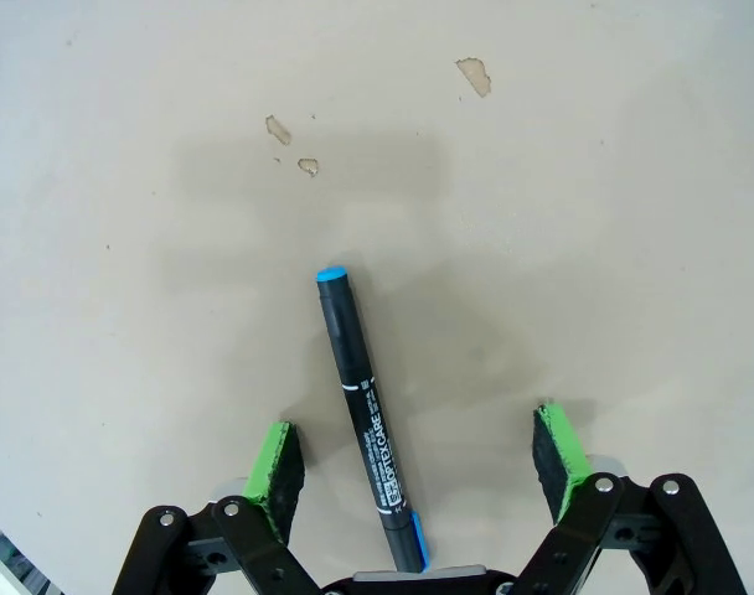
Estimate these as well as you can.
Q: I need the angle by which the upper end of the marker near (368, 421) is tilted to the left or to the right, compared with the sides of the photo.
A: Left by 16°.
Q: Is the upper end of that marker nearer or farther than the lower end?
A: Nearer.
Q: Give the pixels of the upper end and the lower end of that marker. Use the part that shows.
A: (327, 268) and (413, 573)
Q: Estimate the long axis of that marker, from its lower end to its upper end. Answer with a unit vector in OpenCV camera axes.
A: x=-0.22, y=-0.94, z=-0.26
